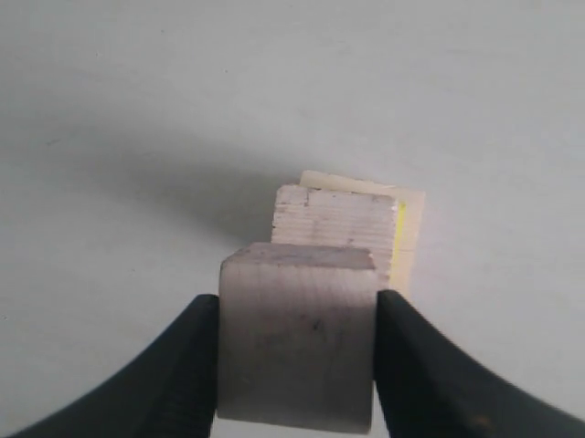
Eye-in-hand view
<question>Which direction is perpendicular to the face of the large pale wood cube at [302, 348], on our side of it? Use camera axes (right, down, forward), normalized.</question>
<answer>x=-0.08, y=0.04, z=-1.00</answer>
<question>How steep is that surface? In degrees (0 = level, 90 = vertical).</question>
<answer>8 deg</answer>
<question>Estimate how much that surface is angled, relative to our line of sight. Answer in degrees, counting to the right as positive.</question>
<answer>-4</answer>
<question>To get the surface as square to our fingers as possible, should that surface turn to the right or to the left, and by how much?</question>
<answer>turn it 6 deg to the right</answer>
